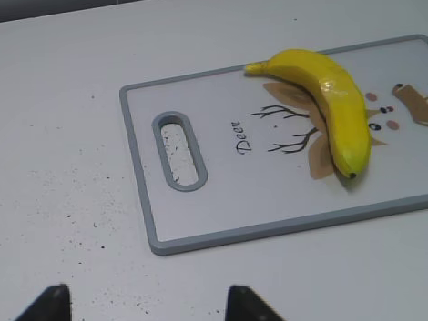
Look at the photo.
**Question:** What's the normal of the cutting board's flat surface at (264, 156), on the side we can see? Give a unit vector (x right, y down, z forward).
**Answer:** [0.02, -0.65, -0.76]

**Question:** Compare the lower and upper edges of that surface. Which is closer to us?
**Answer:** The lower edge

